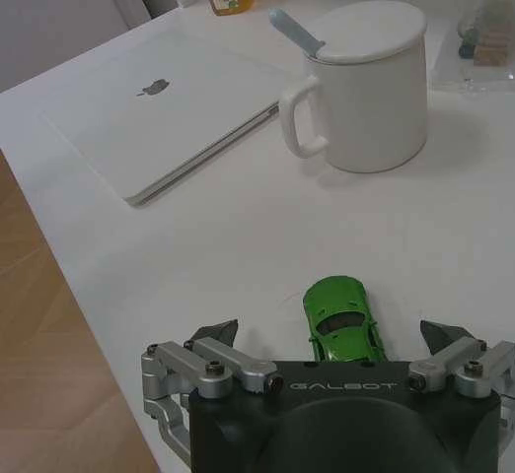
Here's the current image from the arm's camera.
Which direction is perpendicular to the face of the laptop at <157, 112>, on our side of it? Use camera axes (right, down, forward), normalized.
[-0.29, -0.62, -0.73]

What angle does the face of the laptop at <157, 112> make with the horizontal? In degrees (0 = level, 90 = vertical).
1 deg

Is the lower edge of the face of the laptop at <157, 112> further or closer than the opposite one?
closer

